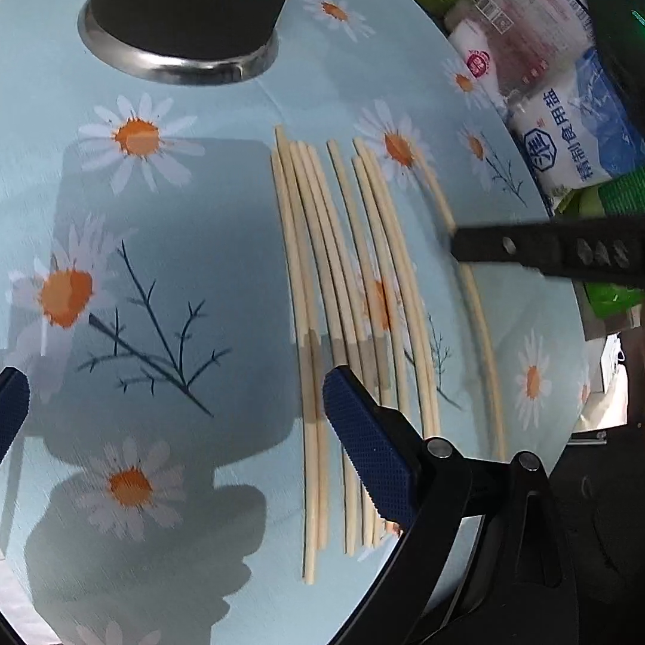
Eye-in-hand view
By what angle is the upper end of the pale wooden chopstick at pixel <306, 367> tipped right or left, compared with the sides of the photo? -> 5 degrees left
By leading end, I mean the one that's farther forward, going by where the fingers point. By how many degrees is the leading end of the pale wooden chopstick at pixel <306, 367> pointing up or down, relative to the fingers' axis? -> 59 degrees up
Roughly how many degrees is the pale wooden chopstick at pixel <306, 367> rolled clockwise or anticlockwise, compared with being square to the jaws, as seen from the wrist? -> 4 degrees anticlockwise
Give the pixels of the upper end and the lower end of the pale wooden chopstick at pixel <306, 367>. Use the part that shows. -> <273, 150> and <308, 583>
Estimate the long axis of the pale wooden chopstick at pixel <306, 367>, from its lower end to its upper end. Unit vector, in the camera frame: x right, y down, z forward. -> [-0.13, -0.99, 0.09]
